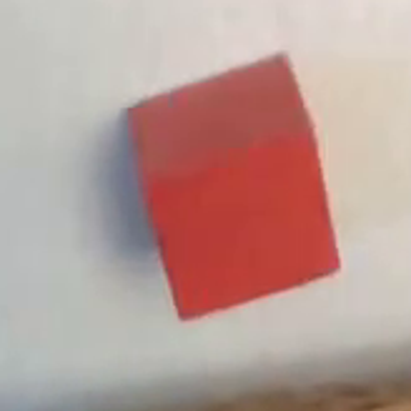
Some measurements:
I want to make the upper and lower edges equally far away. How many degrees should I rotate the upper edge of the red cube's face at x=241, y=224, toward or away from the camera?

Turn it 28 degrees away from the camera

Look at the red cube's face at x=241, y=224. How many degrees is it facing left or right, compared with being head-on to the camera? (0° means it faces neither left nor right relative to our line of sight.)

9 degrees right

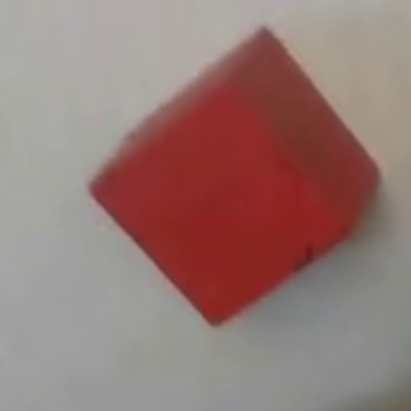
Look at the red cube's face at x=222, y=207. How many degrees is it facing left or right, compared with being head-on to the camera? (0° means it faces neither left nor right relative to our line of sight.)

15 degrees left

